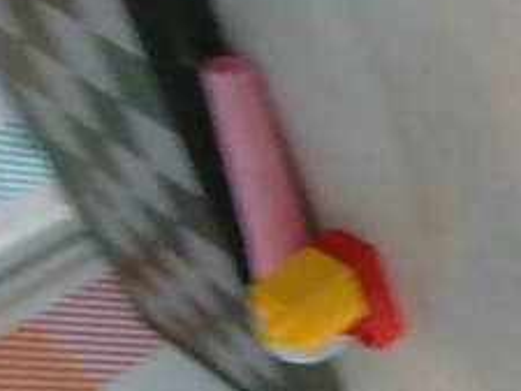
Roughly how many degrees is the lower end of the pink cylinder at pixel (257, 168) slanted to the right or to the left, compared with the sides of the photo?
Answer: 15° to the right
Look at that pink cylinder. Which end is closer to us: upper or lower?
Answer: the upper end
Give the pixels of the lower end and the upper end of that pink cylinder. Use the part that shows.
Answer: (285, 273) and (227, 56)
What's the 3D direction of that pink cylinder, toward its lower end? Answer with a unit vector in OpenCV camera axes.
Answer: x=0.18, y=0.86, z=0.48
